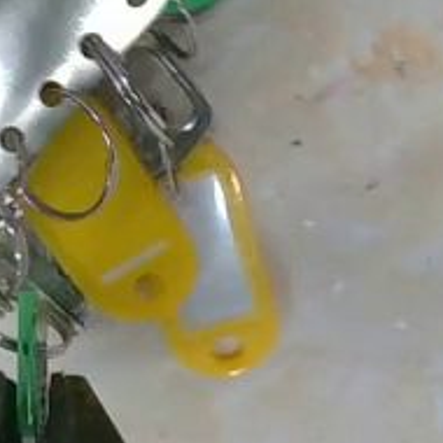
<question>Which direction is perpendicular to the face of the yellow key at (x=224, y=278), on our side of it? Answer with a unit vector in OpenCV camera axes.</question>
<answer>x=0.16, y=0.34, z=-0.93</answer>
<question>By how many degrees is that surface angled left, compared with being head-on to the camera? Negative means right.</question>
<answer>-10</answer>
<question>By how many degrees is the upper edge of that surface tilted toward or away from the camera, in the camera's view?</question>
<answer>24 degrees toward the camera</answer>
